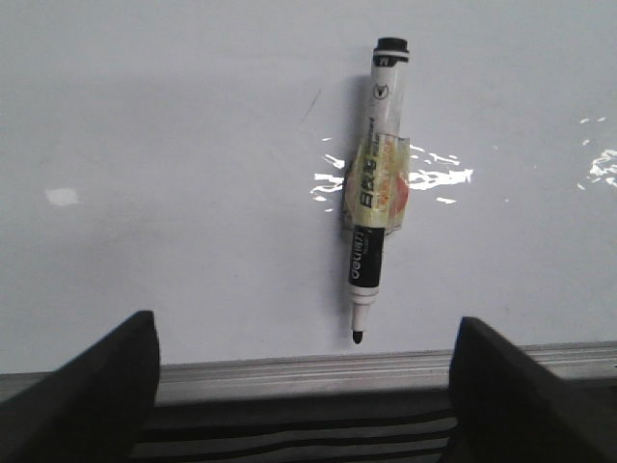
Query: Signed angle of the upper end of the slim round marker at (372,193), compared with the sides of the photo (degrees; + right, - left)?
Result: 6
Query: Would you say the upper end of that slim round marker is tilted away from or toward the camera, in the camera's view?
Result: Toward
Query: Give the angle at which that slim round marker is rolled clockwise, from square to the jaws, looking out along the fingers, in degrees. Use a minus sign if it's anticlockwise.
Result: 3
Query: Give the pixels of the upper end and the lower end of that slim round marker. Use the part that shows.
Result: (390,37) and (356,342)
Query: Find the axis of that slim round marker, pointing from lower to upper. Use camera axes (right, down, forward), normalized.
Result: x=0.09, y=-0.97, z=-0.22
